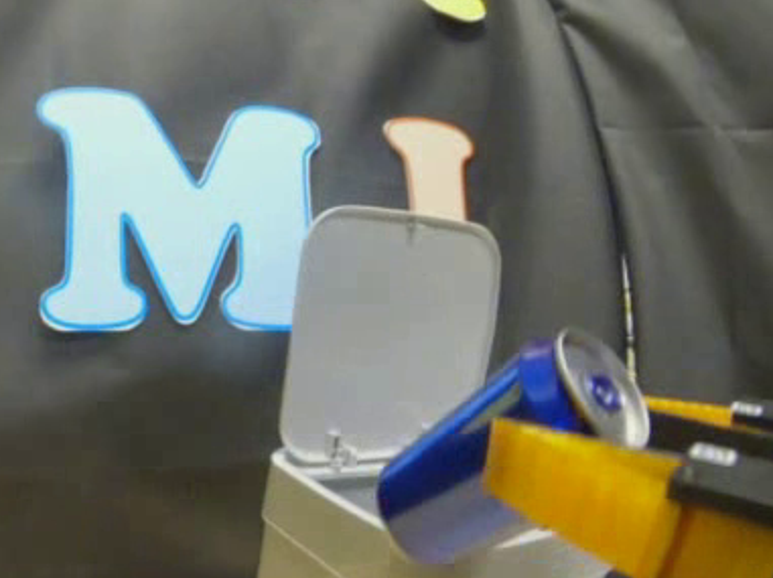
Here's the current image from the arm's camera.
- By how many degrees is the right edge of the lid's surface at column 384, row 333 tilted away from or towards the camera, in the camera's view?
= away from the camera by 36 deg
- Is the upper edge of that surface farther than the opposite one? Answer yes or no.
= no
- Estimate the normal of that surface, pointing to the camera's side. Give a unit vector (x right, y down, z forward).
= (0.58, 0.09, -0.81)
